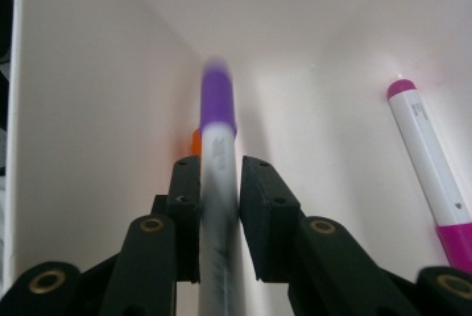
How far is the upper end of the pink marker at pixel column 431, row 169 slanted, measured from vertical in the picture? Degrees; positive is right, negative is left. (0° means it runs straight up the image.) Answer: -20
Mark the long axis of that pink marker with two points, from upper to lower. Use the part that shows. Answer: column 399, row 79 and column 469, row 273
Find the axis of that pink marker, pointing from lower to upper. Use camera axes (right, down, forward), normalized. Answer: x=-0.16, y=-0.96, z=0.24
